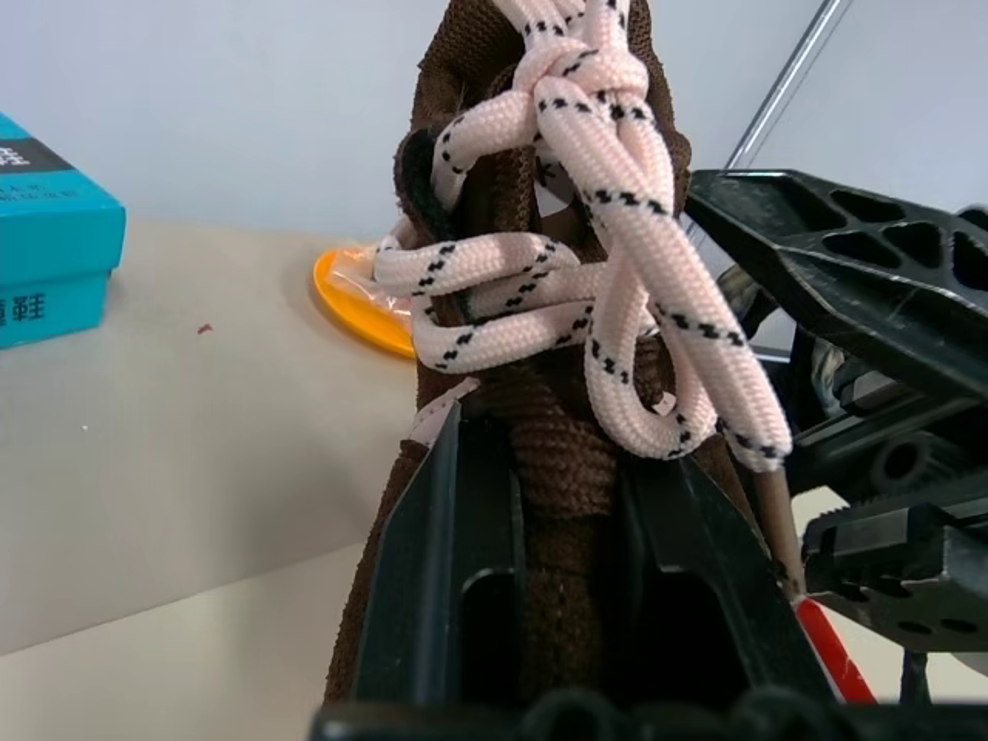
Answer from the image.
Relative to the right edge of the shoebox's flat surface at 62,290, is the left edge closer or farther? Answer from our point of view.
closer
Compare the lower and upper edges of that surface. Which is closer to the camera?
the upper edge
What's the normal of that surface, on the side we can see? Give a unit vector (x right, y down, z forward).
[0.74, 0.64, -0.20]
